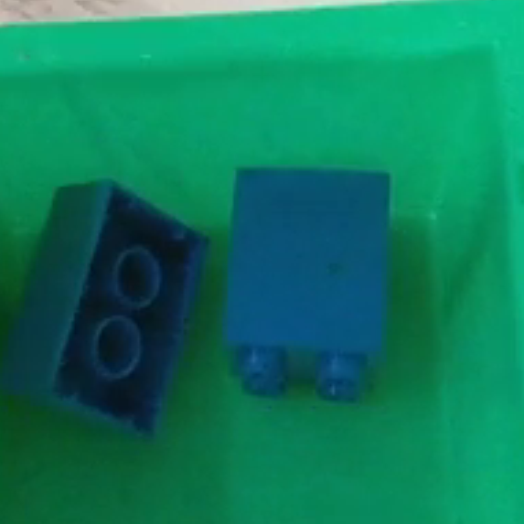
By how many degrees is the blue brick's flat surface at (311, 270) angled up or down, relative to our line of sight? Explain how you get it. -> Normal (right, down, forward): [-0.06, -0.33, -0.94]
Result: up by 19 degrees
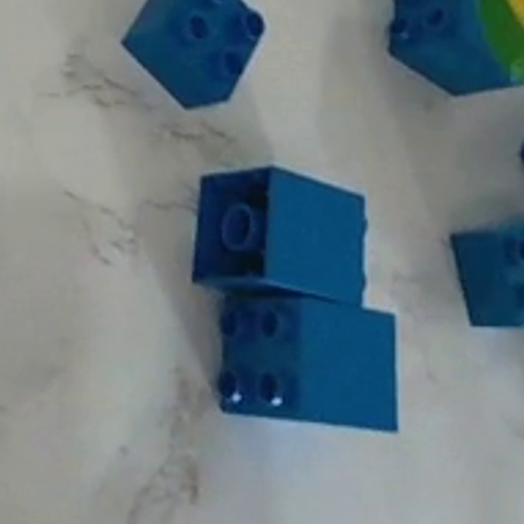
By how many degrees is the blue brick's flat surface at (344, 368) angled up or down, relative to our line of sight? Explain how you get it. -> Normal (right, down, forward): [0.68, -0.06, -0.73]
Result: up by 1 degree
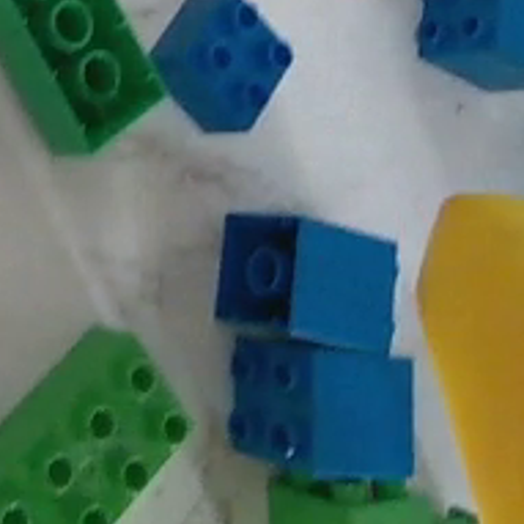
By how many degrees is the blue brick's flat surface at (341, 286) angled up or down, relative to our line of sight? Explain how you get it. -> Normal (right, down, forward): [0.68, 0.04, -0.73]
Result: down by 4 degrees
